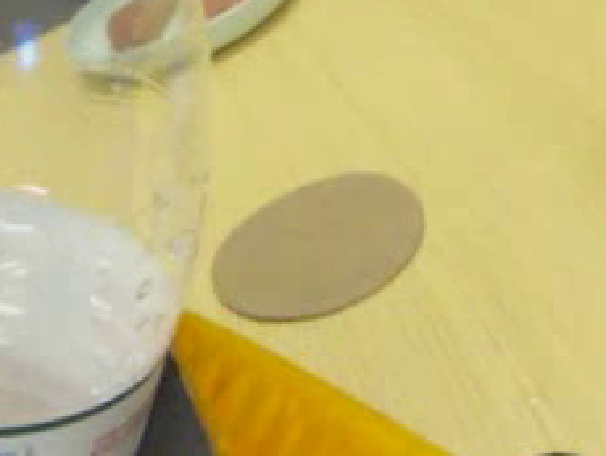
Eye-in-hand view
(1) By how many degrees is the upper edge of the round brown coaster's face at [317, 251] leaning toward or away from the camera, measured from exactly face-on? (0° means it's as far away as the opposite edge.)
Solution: 46° away
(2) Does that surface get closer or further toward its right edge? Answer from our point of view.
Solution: closer
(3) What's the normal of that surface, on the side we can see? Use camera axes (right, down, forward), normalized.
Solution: (-0.26, -0.72, -0.64)
